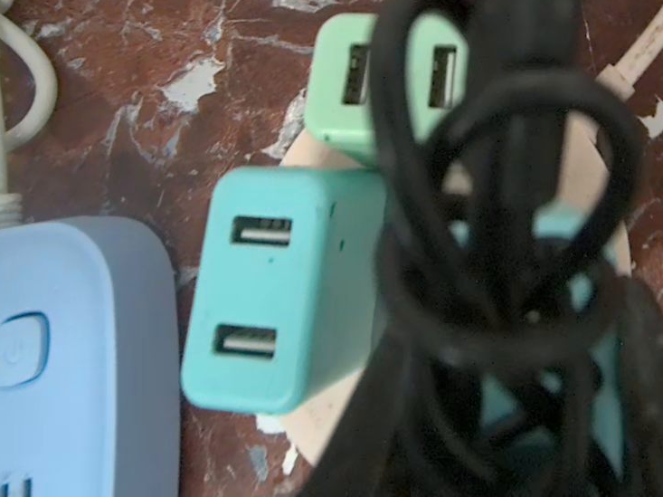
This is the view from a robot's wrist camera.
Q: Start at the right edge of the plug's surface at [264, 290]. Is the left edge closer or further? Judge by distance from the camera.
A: Further.
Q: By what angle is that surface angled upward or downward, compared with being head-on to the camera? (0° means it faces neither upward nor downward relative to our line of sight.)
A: 6° down.
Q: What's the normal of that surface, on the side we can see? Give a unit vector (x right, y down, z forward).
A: (-0.39, 0.06, -0.92)
